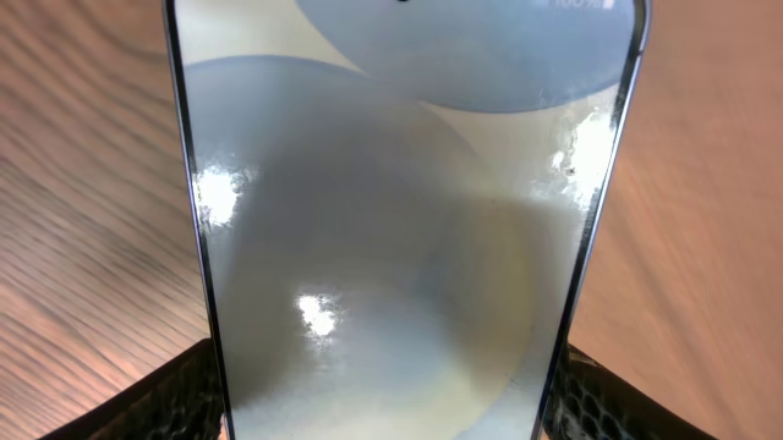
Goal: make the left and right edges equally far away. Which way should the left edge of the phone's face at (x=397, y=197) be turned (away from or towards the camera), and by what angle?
turn it 1 degree towards the camera
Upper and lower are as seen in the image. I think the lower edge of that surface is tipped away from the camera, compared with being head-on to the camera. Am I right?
yes
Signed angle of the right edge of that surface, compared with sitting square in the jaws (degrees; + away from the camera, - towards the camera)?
-2
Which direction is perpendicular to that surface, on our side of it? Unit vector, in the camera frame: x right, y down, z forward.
(-0.04, 0.36, -0.93)
